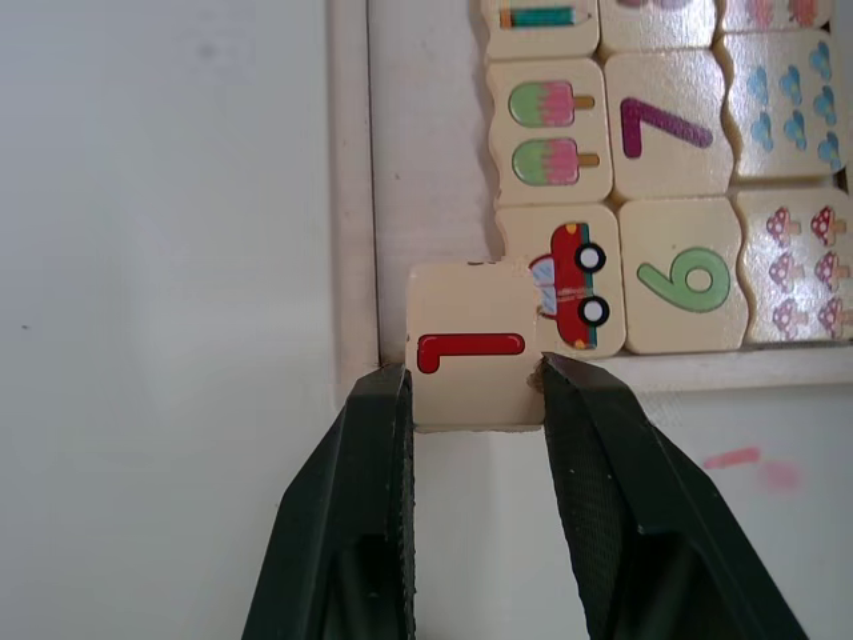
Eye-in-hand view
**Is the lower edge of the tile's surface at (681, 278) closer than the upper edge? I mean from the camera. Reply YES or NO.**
YES

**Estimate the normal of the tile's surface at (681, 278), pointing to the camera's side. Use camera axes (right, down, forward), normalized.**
(-0.01, -0.08, -1.00)

